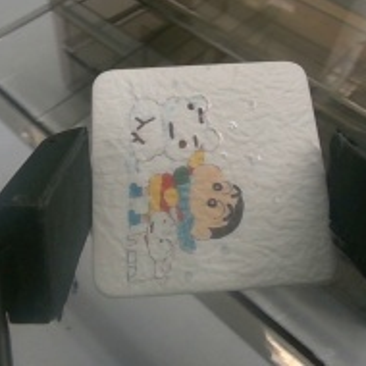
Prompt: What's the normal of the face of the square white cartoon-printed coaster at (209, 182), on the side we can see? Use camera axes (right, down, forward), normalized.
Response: (0.01, -0.22, -0.98)

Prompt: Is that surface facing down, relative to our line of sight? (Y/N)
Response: N

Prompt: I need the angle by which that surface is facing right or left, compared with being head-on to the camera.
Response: Right by 4°

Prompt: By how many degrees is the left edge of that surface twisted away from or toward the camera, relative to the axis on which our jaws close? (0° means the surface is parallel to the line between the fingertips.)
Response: Away by 1°

